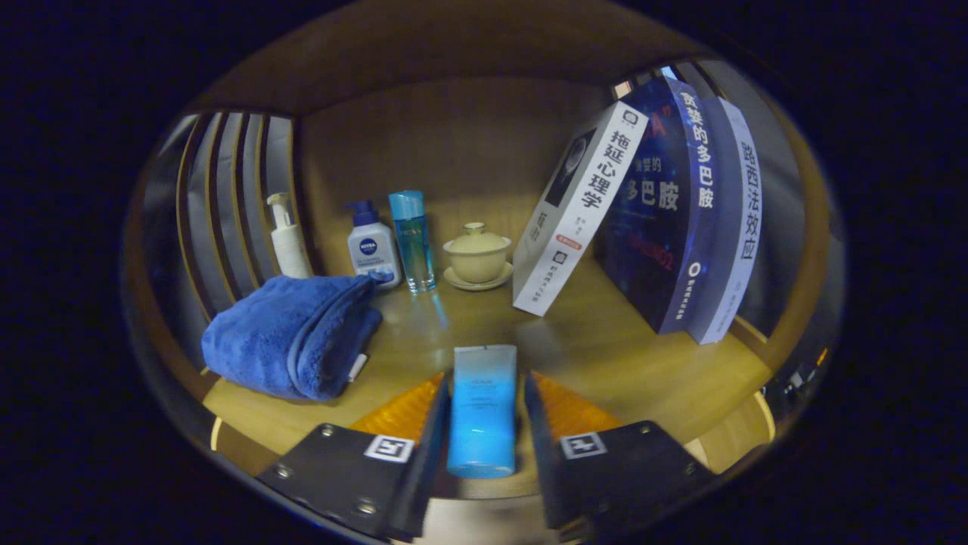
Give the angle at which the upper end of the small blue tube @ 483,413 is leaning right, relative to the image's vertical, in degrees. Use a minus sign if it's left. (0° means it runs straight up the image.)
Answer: 2
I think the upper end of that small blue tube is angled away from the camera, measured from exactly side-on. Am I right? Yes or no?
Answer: Yes.
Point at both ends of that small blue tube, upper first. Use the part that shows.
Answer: 485,344 and 481,478
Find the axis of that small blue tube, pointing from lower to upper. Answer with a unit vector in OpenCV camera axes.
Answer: [0.03, -0.46, 0.89]
